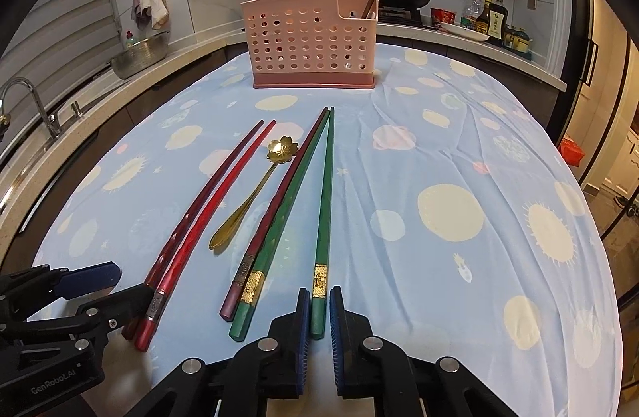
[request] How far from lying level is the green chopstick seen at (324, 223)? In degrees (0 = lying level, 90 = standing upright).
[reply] 1 deg
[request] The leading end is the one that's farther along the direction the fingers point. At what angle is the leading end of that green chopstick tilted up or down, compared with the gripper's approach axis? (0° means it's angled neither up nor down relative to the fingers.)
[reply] 39 deg up
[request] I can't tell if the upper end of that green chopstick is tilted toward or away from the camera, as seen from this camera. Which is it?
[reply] away from the camera
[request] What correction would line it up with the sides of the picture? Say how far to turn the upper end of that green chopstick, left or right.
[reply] turn it 4 deg left
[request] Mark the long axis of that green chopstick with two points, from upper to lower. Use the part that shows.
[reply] (333, 107) and (315, 339)
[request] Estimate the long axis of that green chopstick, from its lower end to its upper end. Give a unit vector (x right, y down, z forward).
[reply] x=0.07, y=-0.73, z=0.68
